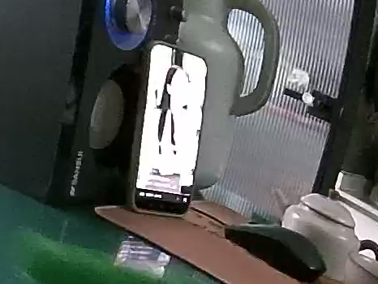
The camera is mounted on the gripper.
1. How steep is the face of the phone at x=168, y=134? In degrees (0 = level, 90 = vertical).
81 degrees.
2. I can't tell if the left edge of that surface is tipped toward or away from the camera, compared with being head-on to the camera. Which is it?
Toward the camera.
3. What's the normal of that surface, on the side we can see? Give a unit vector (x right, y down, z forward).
(0.72, 0.12, -0.69)
